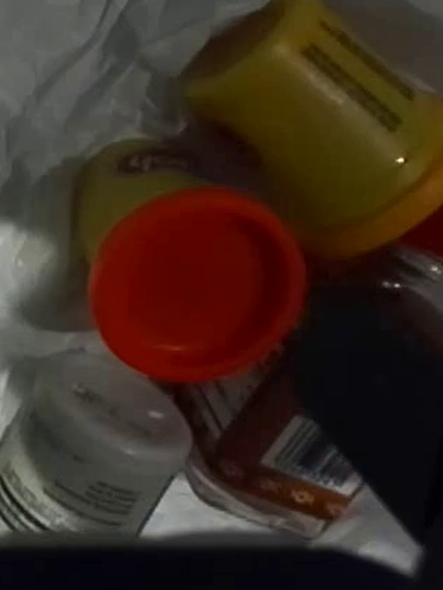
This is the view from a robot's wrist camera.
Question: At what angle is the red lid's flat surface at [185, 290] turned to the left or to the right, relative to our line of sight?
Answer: 16° to the right

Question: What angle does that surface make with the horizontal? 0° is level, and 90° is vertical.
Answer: 3°

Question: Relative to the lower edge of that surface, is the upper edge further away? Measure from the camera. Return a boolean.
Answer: false

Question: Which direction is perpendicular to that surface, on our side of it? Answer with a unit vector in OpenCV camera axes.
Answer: (0.28, 0.45, -0.85)

